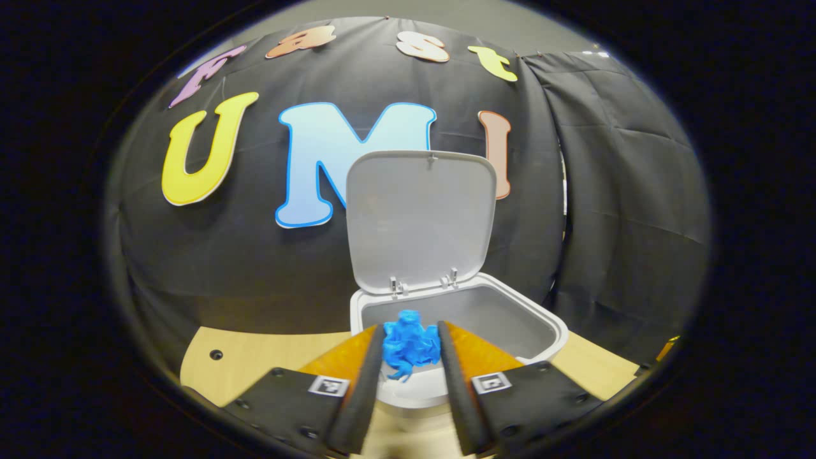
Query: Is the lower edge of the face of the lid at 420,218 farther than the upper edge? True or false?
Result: true
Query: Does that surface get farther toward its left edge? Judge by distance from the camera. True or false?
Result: false
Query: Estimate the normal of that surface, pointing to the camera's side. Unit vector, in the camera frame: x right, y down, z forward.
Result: x=0.25, y=0.28, z=-0.93
